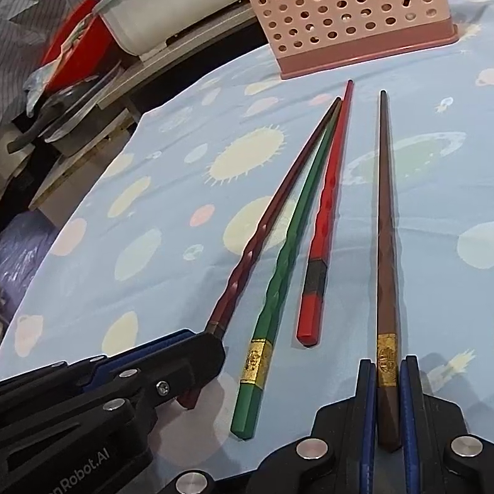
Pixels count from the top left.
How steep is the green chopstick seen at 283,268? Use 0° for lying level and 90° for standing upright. 1 degree.
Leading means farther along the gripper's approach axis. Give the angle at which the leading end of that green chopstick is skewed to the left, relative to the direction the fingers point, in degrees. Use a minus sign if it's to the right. -5
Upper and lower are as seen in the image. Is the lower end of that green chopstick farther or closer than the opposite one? Closer.
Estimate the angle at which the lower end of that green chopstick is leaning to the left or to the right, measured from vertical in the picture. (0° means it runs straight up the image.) 17 degrees left.
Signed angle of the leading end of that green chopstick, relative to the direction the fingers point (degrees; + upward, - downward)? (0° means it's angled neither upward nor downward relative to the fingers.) 36
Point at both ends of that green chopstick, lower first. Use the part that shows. 240,438 and 341,102
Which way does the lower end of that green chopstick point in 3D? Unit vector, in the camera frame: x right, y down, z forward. [-0.29, 0.73, -0.62]
